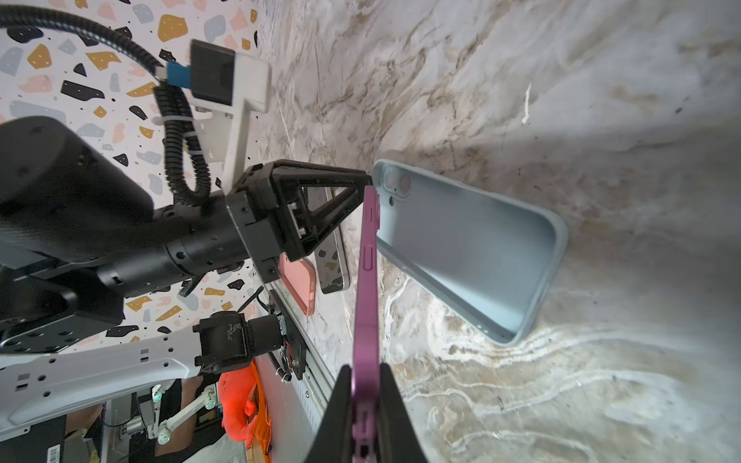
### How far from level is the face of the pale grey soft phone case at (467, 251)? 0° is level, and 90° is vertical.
0 degrees

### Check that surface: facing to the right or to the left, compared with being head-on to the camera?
To the left

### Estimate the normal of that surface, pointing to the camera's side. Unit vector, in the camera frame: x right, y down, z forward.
[-0.82, 0.06, -0.58]

